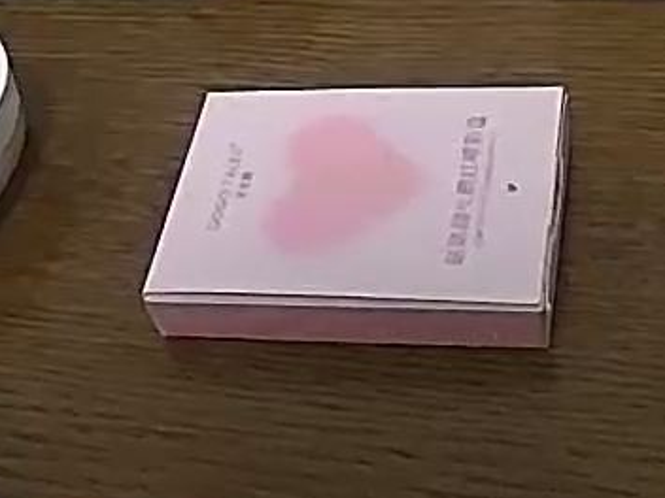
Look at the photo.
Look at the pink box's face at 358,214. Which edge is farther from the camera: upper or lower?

upper

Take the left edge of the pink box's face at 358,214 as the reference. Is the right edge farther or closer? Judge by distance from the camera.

closer

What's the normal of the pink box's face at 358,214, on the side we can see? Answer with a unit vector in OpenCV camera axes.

x=-0.21, y=-0.61, z=-0.77

